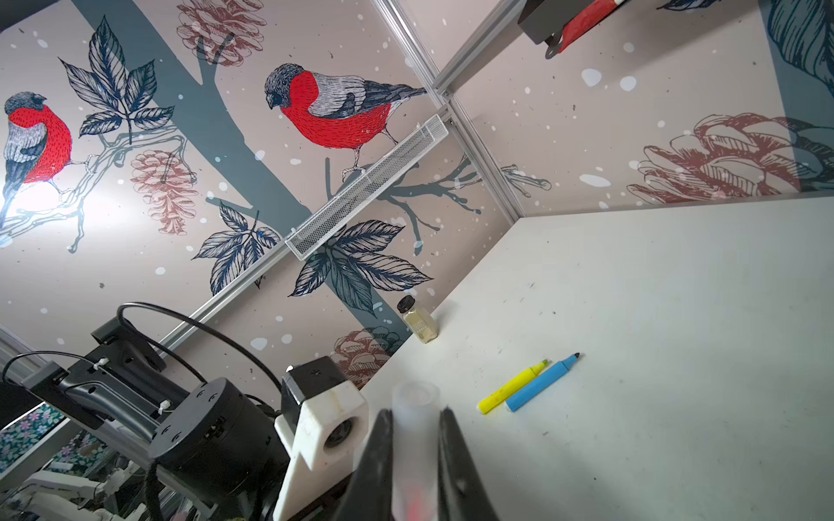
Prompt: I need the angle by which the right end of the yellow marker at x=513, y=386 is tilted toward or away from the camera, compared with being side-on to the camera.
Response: 5 degrees toward

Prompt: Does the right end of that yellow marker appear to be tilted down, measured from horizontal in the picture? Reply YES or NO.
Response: NO

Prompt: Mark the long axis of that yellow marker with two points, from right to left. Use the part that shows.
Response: x=548, y=361 and x=479, y=411

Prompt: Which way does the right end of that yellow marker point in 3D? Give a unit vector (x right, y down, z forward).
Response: [0.79, -0.61, -0.12]

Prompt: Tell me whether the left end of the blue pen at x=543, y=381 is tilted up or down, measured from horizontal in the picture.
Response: down

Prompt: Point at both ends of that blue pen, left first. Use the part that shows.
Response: x=507, y=408 and x=580, y=354

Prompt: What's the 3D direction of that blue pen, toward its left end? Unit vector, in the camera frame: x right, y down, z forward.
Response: [-0.80, 0.60, 0.07]

